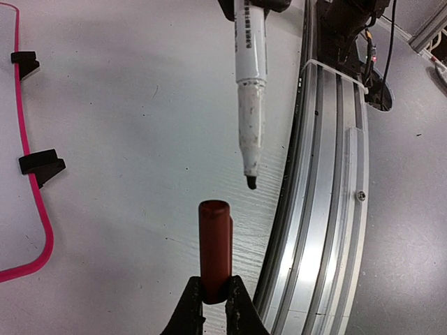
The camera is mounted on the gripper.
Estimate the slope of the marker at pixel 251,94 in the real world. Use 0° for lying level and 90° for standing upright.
28 degrees
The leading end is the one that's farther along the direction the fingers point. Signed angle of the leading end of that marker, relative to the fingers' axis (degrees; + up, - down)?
72
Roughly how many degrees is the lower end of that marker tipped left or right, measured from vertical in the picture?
0 degrees
